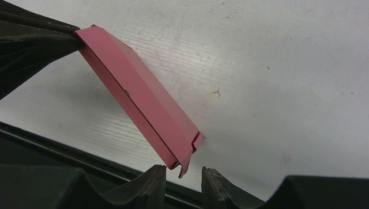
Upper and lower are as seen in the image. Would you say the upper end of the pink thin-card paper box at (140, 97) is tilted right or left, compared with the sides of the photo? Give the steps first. Ends: upper (84, 26); lower (194, 166)
Result: Left
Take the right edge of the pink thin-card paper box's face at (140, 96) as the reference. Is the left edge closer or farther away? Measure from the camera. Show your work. Normal (right, down, forward): (0.49, -0.45, -0.75)
Result: Closer
